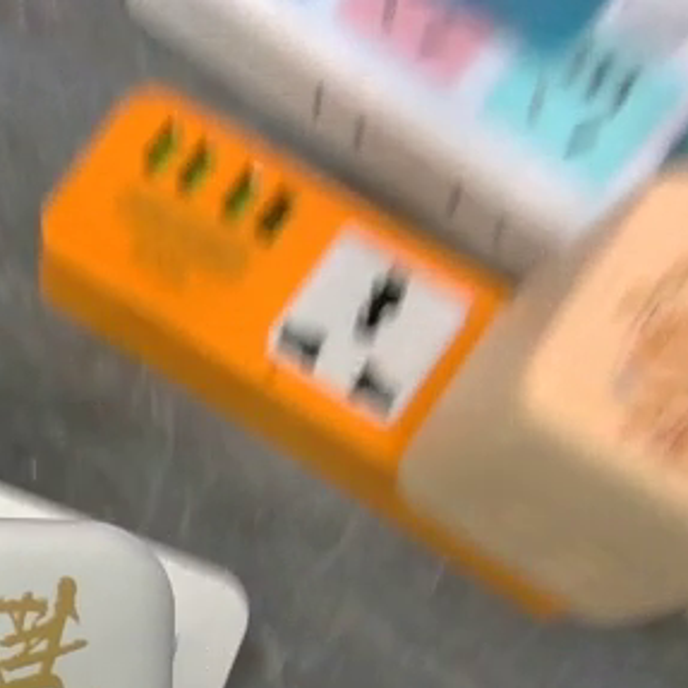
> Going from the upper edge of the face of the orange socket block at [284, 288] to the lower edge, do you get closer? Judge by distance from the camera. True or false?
True.
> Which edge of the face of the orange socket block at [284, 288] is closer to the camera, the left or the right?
Left.
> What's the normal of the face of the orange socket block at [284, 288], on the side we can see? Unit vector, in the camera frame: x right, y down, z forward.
(0.25, -0.34, -0.90)
